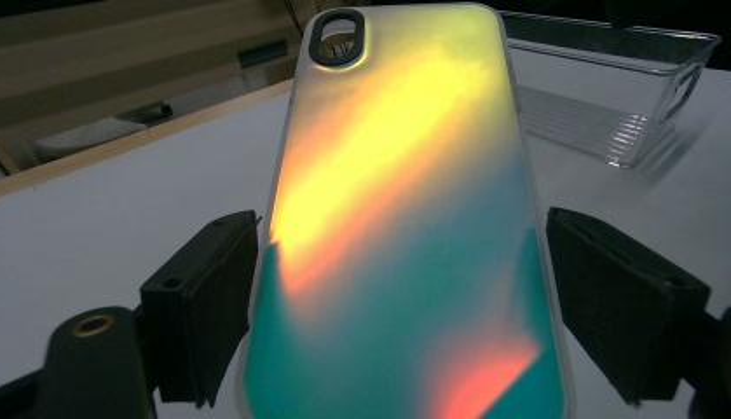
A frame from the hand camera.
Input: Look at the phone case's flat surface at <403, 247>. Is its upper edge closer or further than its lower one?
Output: Further
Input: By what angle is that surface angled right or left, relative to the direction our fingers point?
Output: Left by 7°
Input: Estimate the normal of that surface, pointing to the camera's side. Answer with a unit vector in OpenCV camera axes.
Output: (-0.08, -0.43, -0.90)
